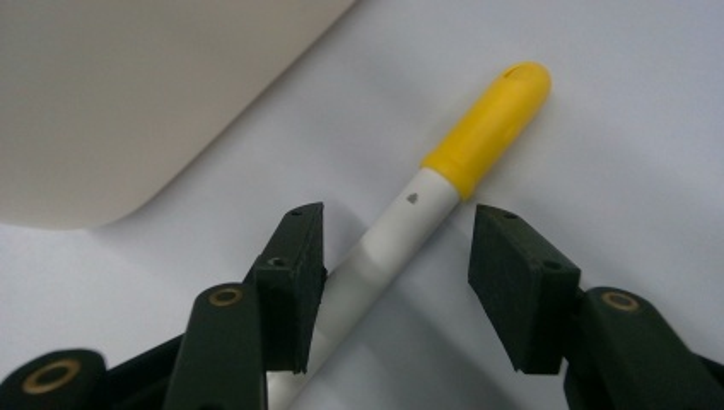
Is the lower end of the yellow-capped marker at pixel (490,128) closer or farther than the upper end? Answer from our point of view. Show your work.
Ends: lower (443,182); upper (542,66)
Axis, upper to lower (right, down, forward): (-0.65, 0.75, -0.10)
Result: closer

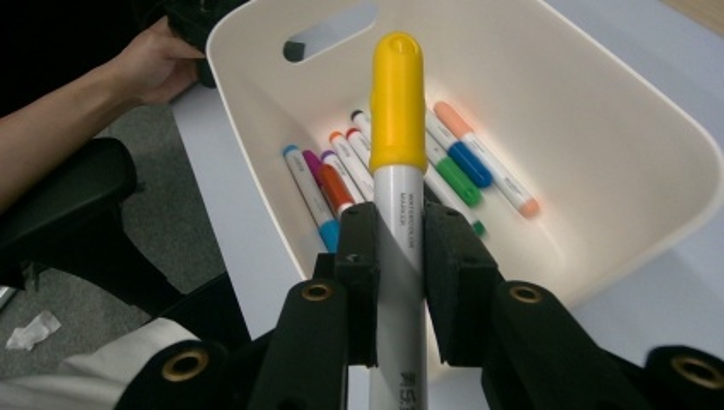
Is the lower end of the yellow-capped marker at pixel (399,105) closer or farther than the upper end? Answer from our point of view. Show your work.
Ends: lower (402,172); upper (395,31)
Axis, upper to lower (right, down, forward): (0.02, 0.97, -0.22)
Result: closer

